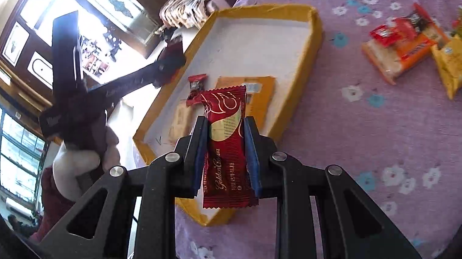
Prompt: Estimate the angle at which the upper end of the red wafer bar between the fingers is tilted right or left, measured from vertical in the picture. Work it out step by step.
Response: Ends: upper column 226, row 86; lower column 224, row 208
Result: Right by 1°

